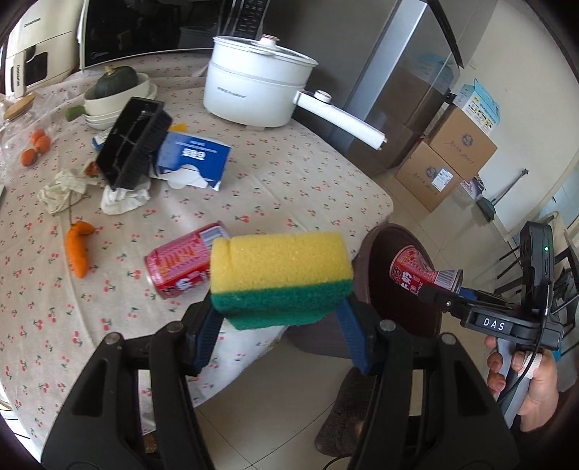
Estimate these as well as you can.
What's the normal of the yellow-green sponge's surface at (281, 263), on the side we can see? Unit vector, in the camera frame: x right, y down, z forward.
[0.14, -0.50, -0.85]

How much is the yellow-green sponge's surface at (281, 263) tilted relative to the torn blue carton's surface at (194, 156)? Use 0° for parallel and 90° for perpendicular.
65 degrees

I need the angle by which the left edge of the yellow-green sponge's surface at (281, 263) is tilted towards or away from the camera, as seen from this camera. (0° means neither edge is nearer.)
Towards the camera by 7 degrees

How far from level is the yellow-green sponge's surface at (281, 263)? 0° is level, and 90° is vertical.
12 degrees

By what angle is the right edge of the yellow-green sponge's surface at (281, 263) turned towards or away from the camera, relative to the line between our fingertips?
Away from the camera by 5 degrees

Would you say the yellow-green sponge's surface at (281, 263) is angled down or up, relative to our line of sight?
Up

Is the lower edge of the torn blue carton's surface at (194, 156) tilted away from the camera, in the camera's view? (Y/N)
Y

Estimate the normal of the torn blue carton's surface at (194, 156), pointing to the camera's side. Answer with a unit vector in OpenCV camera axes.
[0.29, 0.56, -0.78]

